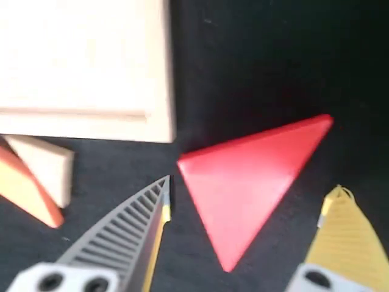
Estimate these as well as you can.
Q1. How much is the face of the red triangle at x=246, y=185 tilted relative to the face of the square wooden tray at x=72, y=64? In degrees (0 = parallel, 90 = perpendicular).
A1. 0 degrees

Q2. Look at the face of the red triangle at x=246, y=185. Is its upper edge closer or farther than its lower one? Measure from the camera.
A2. closer

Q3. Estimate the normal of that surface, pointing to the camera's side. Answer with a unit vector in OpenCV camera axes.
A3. x=-0.20, y=0.39, z=-0.90

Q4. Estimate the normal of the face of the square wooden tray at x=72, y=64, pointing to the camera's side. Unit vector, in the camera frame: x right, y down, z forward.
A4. x=-0.20, y=0.40, z=-0.90

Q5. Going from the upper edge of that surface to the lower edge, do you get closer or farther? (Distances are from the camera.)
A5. farther

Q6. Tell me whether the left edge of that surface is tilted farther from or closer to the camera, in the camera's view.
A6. farther from the camera

